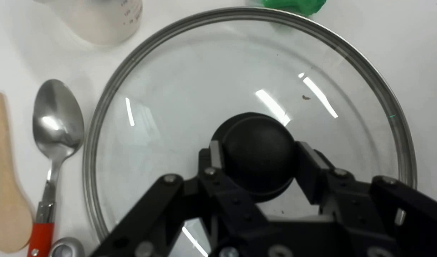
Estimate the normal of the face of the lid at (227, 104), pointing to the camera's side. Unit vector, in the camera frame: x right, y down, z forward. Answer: (0.06, -0.22, -0.97)
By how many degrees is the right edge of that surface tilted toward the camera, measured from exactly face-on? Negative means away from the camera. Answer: -6
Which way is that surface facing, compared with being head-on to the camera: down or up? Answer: up
